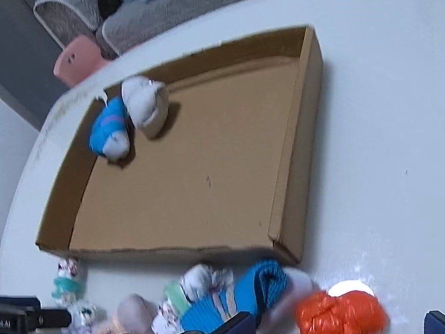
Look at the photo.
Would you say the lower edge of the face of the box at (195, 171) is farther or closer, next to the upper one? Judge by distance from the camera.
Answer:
closer
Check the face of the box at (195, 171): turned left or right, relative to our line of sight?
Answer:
left
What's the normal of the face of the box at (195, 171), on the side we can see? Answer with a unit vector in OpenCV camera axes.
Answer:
x=-0.50, y=-0.52, z=-0.69
